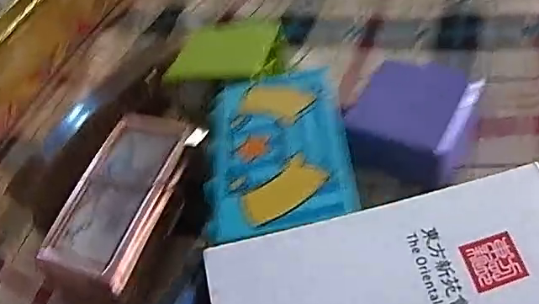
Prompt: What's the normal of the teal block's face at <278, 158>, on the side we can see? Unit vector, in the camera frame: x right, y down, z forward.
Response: (-0.26, -0.66, -0.71)

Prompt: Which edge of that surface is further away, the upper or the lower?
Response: upper

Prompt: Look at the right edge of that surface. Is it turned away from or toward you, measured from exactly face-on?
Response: toward

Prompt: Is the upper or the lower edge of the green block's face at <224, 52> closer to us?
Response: lower

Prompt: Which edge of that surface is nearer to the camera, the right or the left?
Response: right

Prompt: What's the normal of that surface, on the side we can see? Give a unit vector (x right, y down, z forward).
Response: (-0.25, -0.65, -0.72)

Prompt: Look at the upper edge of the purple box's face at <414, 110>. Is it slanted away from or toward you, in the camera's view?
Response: away

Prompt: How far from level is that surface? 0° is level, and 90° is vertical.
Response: 4°

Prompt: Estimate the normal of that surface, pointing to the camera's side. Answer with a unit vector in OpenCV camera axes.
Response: (-0.25, -0.65, -0.72)

